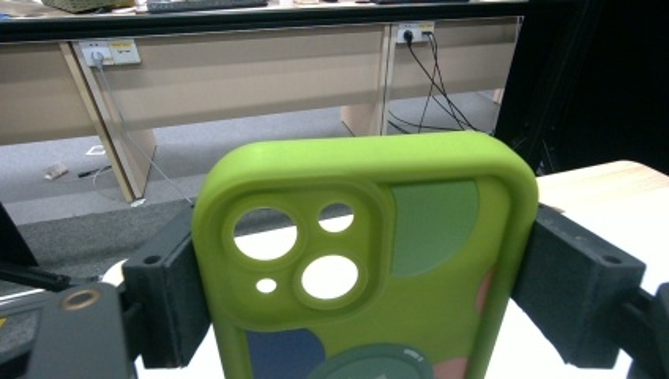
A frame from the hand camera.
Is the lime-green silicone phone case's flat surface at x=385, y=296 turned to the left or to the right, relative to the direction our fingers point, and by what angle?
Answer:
6° right
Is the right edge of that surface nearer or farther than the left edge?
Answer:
farther
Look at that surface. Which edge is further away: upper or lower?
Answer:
lower
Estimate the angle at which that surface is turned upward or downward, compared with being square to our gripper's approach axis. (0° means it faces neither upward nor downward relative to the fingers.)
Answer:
6° down
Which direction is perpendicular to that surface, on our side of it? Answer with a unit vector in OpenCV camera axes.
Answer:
[0.11, 0.39, -0.91]
